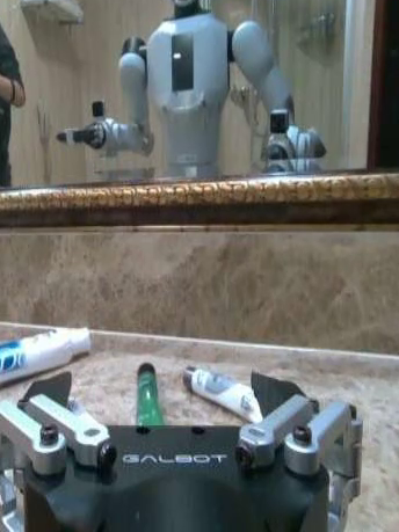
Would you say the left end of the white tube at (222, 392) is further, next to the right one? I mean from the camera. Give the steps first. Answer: Ends: left (184, 373); right (263, 413)
Axis, right to left (right, down, forward): (-0.80, -0.15, 0.59)
Result: Yep
